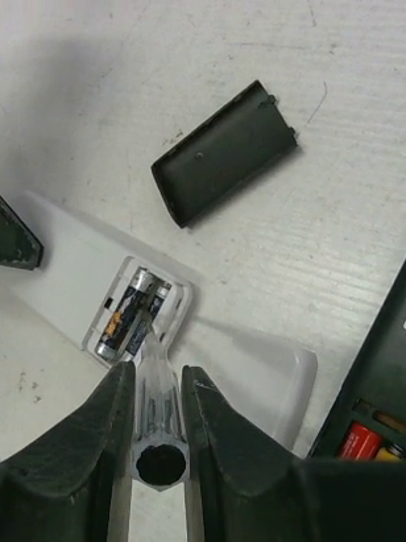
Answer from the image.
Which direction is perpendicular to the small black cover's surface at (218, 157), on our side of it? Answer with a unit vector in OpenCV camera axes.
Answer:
x=-0.49, y=-0.30, z=-0.82
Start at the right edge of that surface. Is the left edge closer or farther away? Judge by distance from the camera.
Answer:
farther away
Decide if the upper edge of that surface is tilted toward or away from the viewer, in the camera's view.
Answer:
away
